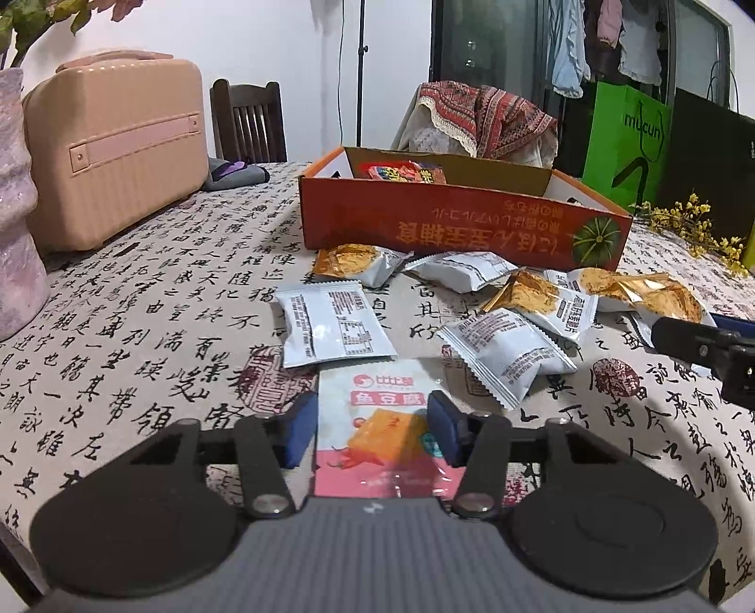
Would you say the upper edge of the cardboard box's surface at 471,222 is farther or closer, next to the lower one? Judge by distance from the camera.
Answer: closer
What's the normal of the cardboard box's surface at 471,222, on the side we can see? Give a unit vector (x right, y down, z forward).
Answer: x=-0.07, y=0.59, z=-0.80
